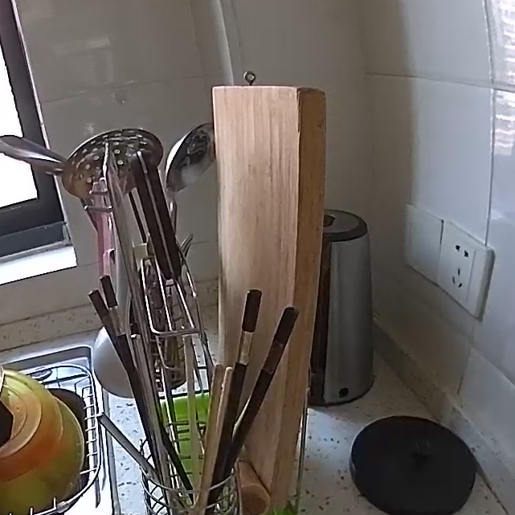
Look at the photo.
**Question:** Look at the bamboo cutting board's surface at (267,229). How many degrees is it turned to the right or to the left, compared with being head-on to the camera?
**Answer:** to the left by 73°

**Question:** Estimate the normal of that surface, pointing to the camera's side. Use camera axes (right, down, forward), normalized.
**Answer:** (-0.96, 0.06, -0.27)

